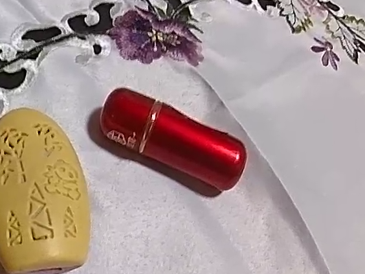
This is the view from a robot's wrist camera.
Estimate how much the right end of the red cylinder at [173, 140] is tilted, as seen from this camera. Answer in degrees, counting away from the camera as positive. 4
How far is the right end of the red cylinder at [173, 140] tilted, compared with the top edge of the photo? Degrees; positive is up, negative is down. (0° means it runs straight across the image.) -25
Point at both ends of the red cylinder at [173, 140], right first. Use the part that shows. [242, 174] and [101, 109]
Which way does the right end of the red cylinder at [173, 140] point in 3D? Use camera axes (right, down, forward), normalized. x=0.92, y=0.38, z=0.08
